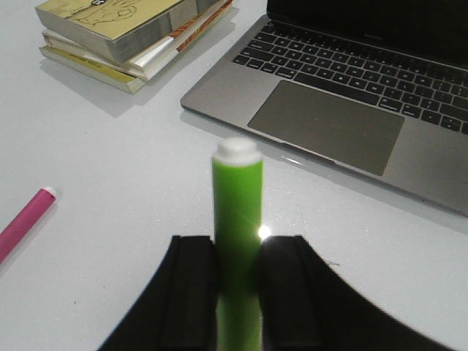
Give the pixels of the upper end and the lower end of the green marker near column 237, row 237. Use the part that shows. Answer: column 236, row 137 and column 239, row 350
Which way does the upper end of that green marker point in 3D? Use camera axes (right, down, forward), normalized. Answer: [-0.02, -0.91, -0.40]
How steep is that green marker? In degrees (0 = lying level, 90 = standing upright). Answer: 60°
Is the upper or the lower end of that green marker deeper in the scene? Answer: lower
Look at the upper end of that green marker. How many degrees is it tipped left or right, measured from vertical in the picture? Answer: 1° left
